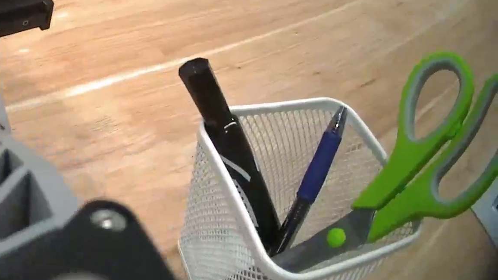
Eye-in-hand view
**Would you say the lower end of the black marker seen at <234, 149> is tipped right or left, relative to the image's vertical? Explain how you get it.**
Ends: lower <275, 246>; upper <189, 60>
Result: Right.

